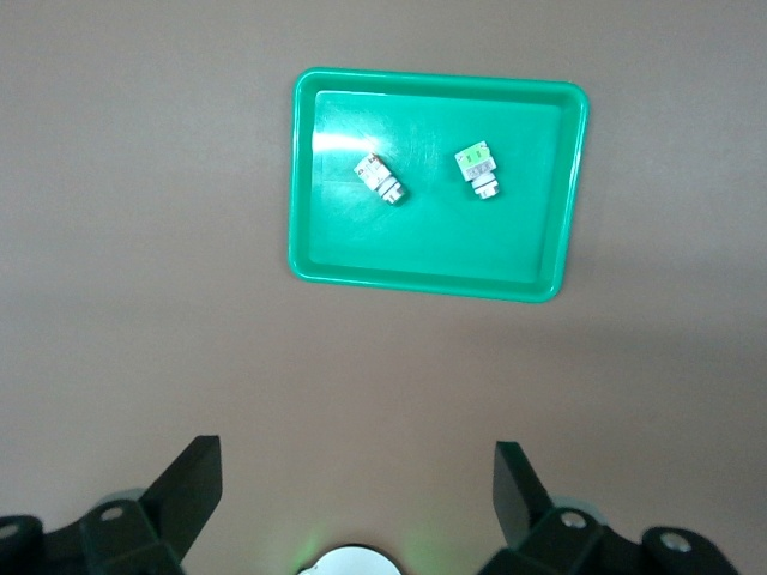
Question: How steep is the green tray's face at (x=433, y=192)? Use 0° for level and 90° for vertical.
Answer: 0°

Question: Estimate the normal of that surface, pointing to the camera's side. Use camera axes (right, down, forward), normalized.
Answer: x=-0.10, y=0.21, z=-0.97

